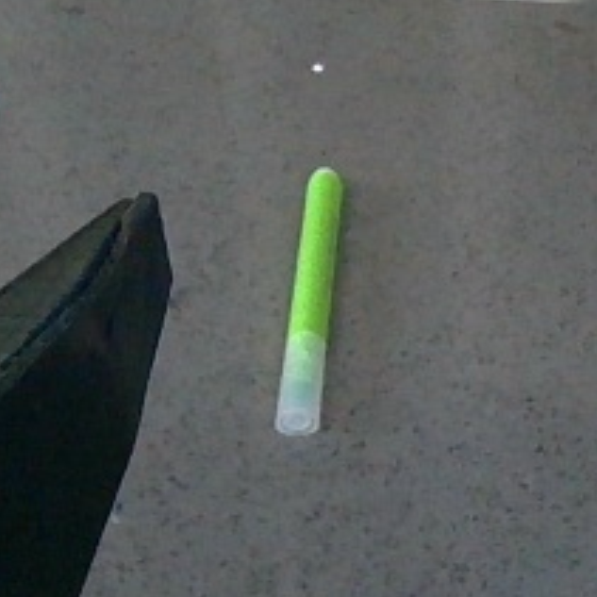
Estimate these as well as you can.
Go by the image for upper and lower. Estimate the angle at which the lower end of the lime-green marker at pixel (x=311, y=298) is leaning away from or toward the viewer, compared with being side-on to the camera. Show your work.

Ends: lower (x=295, y=435); upper (x=328, y=168)
Axis, upper to lower (right, down, forward): (-0.09, 0.74, -0.67)
Result: 43 degrees toward

